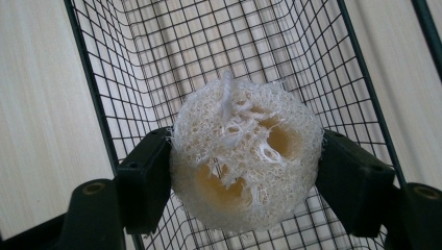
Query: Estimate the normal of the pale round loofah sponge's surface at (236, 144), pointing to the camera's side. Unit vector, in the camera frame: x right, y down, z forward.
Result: x=0.02, y=0.19, z=-0.98
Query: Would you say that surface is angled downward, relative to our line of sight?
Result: Yes
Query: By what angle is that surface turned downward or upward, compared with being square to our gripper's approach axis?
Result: Up by 7 deg
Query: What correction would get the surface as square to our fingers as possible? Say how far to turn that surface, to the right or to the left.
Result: Turn it left by 1 deg
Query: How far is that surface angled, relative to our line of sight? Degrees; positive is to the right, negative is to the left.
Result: 5
